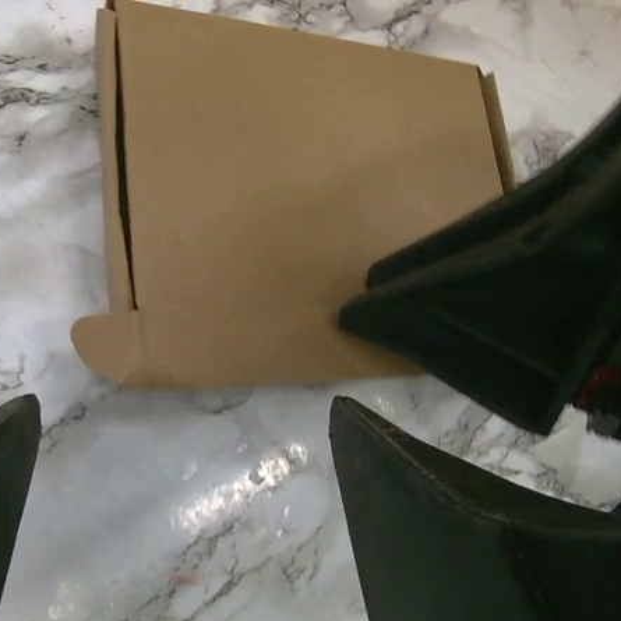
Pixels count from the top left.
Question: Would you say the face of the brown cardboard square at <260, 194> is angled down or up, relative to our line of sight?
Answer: Up.

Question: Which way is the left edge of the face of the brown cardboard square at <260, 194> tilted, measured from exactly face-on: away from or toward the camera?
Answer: Toward.

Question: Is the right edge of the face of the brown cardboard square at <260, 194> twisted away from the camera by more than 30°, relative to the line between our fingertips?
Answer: No.

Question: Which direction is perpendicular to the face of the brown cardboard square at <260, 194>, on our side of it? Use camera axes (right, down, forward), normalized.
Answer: [0.49, -0.22, -0.84]

